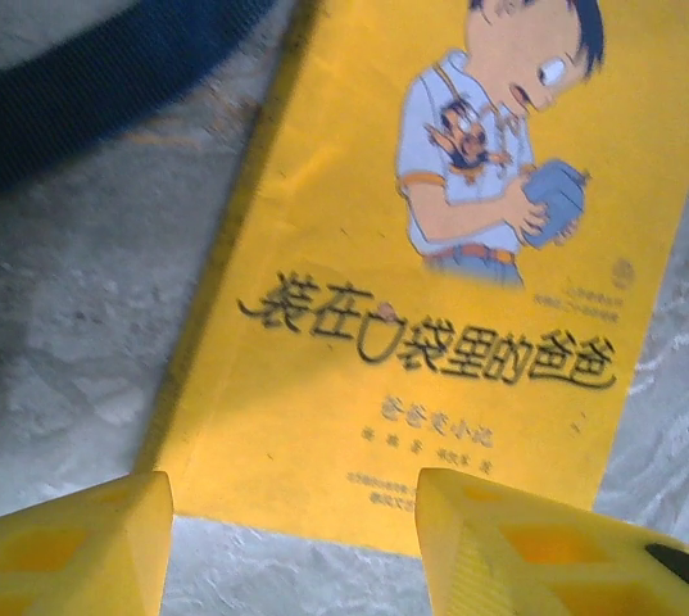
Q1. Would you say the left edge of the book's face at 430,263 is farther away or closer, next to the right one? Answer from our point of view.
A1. closer

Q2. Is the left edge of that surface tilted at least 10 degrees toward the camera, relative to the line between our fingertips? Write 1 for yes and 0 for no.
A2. 1

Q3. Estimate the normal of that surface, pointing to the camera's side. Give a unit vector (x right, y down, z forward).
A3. x=0.45, y=0.09, z=-0.89

